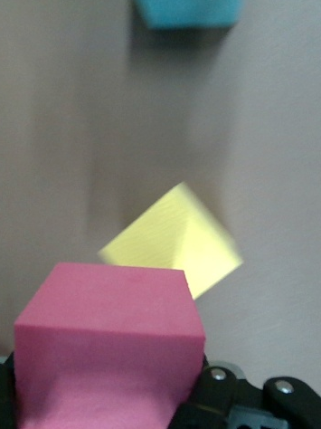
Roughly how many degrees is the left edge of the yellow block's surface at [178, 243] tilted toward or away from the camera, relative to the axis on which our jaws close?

away by 12°

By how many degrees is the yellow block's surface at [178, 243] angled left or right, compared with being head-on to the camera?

left by 6°

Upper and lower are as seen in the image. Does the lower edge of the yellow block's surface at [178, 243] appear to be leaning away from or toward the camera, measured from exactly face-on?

away

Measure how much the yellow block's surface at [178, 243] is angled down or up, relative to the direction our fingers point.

down by 5°

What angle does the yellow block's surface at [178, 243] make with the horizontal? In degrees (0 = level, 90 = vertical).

1°

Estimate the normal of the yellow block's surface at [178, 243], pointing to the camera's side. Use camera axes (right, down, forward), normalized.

[-0.14, 0.15, -0.98]

